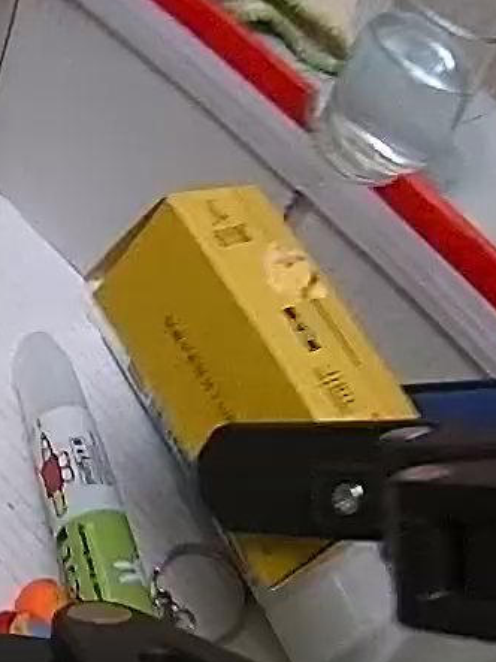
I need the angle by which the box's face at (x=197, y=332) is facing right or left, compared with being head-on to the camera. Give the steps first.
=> Normal (right, down, forward): [-0.61, 0.15, -0.78]
Result: Left by 41 deg.
